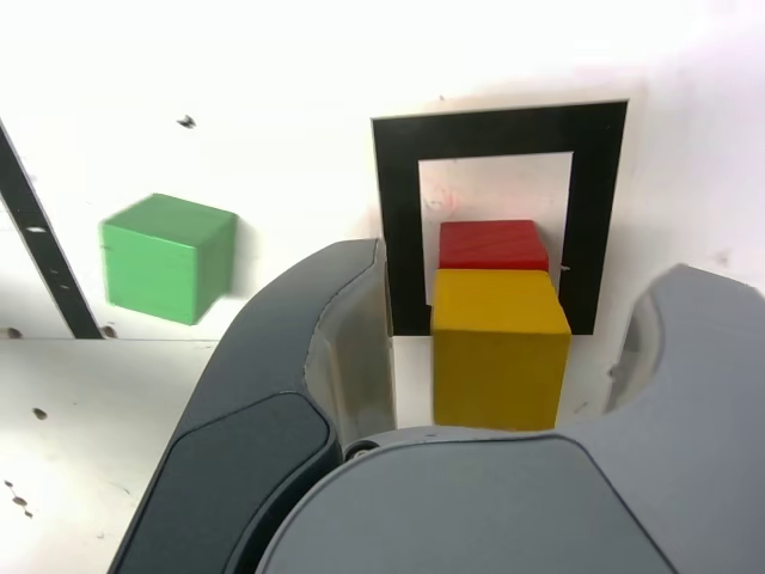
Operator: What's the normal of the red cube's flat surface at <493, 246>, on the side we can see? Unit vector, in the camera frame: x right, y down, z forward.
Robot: x=-0.07, y=-0.87, z=-0.50
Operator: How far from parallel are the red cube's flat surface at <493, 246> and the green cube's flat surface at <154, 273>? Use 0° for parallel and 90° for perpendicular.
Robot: 88°.
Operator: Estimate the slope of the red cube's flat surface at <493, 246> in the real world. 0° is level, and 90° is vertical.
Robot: 89°.
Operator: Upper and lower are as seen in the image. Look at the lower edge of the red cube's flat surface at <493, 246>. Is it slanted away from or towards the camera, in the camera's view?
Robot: Towards.
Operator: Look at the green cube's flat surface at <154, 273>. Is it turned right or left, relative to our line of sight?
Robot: Left.
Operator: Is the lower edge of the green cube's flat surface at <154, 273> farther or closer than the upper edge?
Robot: Farther.
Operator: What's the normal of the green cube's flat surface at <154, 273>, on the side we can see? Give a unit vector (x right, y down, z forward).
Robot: x=-0.12, y=0.47, z=-0.88
